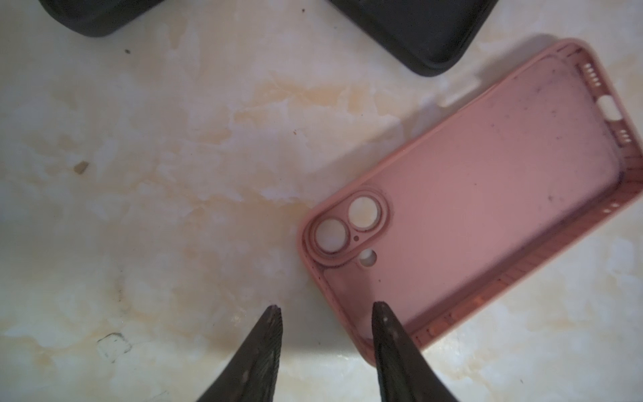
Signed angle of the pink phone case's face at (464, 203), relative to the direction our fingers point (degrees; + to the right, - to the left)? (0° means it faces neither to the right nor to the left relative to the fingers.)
1
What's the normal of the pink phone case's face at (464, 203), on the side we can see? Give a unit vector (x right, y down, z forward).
x=0.01, y=0.07, z=-1.00
